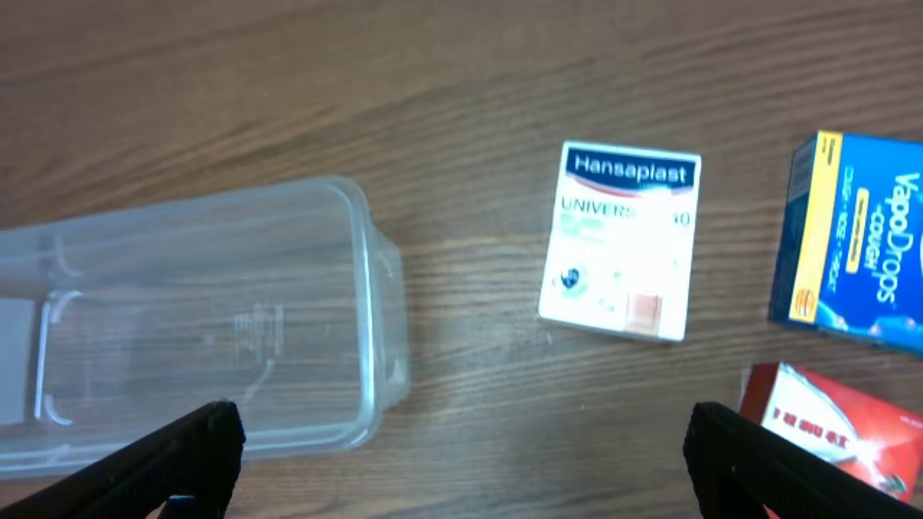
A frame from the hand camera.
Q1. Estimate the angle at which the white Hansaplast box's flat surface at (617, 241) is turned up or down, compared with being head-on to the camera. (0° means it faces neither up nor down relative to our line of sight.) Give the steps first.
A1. Normal (right, down, forward): (-0.14, -0.20, -0.97)
Result: 14° up

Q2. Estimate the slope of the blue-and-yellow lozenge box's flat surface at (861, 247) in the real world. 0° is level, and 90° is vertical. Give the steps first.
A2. Normal (right, down, forward): (-0.20, -0.20, -0.96)
Up: (-0.17, -0.19, -0.97)
Result: 2°

